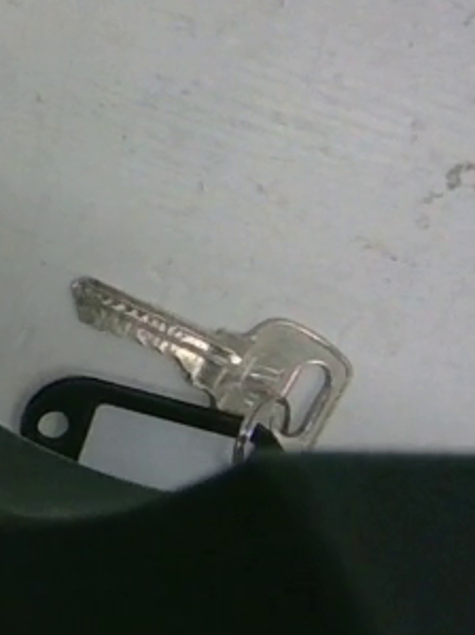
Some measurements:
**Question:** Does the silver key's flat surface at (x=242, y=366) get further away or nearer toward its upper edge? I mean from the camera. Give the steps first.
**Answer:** Normal (right, down, forward): [0.43, 0.21, -0.88]
Result: nearer

